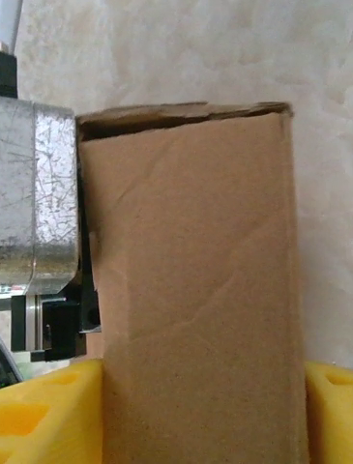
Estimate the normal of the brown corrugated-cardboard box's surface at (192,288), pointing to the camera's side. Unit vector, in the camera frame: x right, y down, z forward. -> x=-0.22, y=-0.06, z=-0.97
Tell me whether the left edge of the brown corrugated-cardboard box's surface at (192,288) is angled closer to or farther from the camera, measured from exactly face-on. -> Farther from the camera.
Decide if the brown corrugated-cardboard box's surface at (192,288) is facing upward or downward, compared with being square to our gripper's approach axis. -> Upward.
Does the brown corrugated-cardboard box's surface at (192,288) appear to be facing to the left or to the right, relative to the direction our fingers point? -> To the left.
